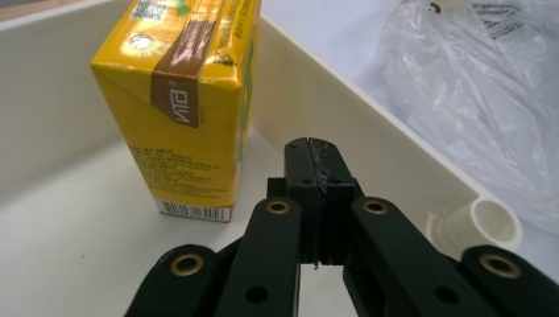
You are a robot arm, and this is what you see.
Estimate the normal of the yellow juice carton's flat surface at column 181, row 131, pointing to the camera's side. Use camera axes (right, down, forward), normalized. x=-0.06, y=0.84, z=-0.54
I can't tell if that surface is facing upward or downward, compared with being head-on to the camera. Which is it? Downward.
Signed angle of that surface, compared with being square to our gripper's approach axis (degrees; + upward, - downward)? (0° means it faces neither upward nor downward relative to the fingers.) -39
